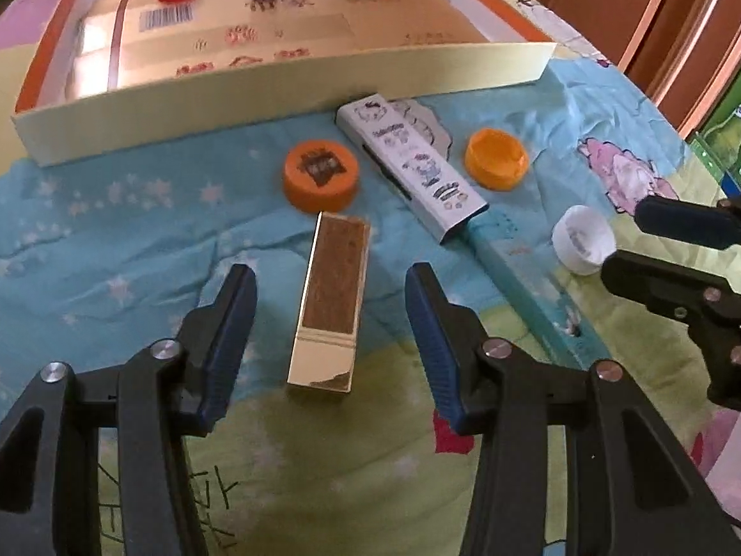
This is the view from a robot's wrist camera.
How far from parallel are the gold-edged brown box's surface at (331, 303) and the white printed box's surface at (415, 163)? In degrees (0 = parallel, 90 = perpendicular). 1 degree.
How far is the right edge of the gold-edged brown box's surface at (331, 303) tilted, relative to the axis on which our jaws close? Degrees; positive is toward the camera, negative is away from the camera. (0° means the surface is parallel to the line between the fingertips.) -5
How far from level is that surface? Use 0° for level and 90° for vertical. 1 degree.
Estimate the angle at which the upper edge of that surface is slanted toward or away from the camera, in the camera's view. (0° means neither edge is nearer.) Away from the camera by 21 degrees.
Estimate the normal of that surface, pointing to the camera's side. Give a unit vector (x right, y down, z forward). (0.17, -0.41, -0.89)
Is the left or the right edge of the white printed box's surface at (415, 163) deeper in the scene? The right edge.
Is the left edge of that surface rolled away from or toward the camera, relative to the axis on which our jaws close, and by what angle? Toward the camera by 4 degrees.
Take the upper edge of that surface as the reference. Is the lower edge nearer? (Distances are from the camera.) Yes.
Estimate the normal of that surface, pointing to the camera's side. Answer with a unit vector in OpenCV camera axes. (0.16, -0.41, -0.90)
